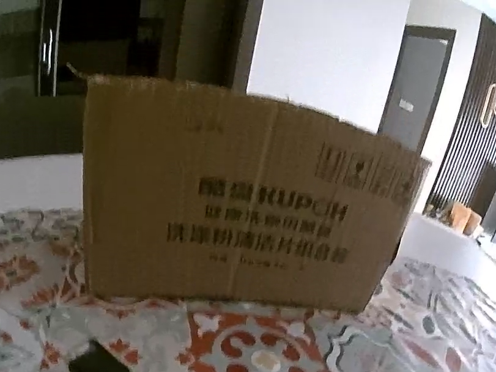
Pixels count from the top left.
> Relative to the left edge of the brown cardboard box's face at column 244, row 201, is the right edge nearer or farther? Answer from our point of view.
Farther
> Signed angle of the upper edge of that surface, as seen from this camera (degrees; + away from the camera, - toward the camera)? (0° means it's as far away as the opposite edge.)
-23
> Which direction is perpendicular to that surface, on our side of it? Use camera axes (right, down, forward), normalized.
x=0.23, y=0.34, z=-0.91
